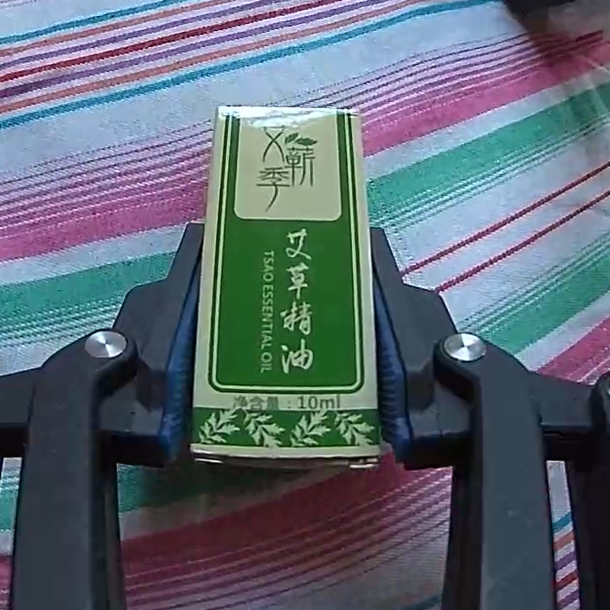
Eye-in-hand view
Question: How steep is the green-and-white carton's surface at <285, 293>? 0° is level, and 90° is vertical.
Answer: 7°

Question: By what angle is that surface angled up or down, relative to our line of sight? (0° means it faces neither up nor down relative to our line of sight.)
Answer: up by 18°

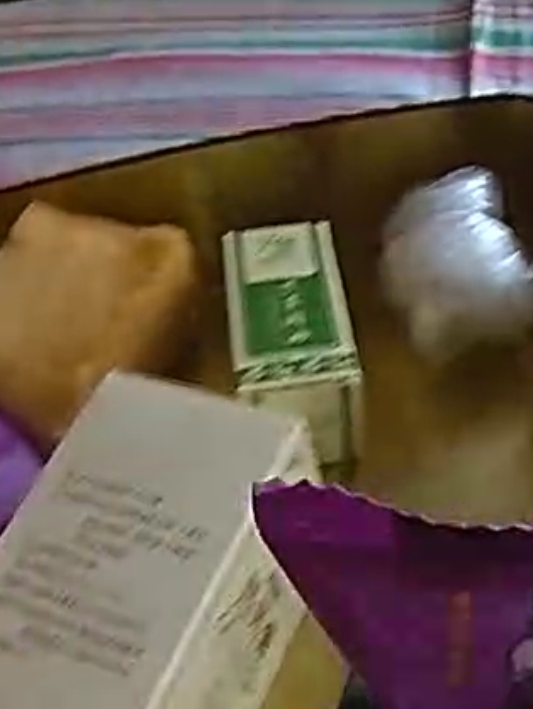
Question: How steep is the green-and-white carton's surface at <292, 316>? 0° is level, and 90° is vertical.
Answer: 2°

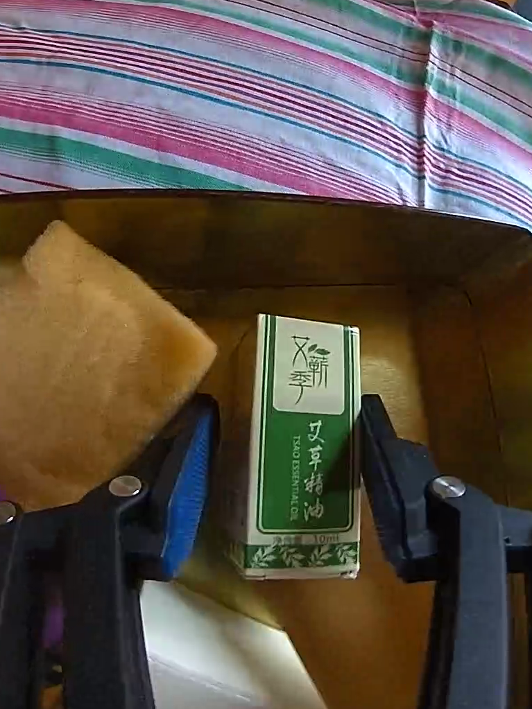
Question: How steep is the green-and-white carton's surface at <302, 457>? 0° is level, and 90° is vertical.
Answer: 1°

